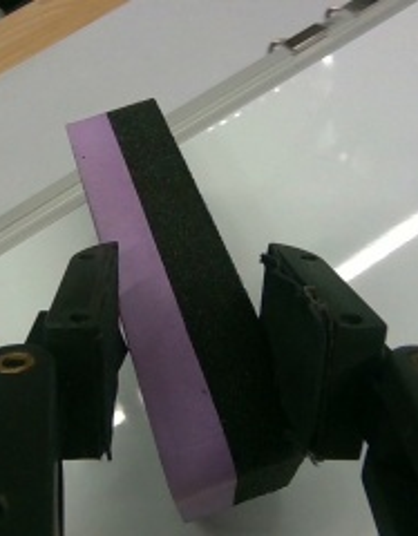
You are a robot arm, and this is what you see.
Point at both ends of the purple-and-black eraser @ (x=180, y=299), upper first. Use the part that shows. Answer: (x=124, y=107) and (x=240, y=505)
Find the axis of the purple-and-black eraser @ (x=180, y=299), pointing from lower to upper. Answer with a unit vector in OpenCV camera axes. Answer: (-0.28, -0.87, 0.40)
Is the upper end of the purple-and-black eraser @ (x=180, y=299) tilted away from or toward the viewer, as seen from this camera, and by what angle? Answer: Away by 25 deg.
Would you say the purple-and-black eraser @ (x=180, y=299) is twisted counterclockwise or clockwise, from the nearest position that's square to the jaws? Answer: CCW.
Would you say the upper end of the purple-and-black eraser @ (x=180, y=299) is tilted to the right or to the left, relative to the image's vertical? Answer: Left.
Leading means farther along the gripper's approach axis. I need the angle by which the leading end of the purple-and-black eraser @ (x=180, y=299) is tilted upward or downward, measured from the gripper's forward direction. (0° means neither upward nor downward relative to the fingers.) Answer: Up by 46 deg.
